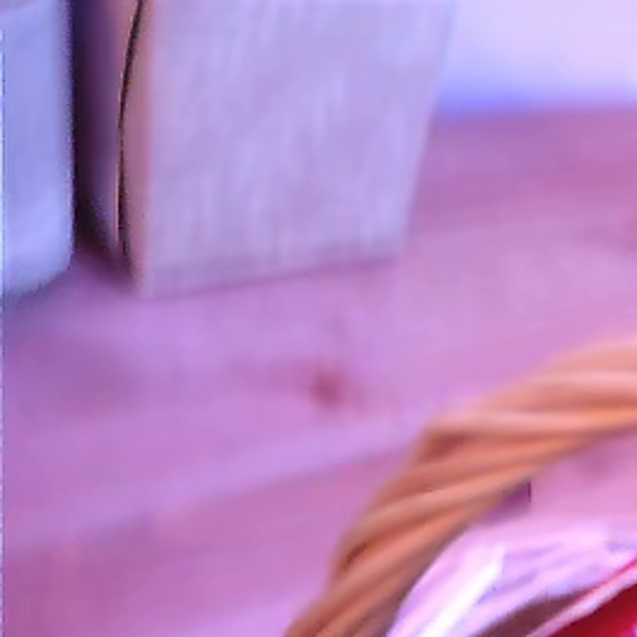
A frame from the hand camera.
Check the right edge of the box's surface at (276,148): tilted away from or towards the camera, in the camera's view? away
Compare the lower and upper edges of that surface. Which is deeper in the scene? lower
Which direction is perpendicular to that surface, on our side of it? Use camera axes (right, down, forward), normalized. x=0.45, y=0.66, z=-0.61
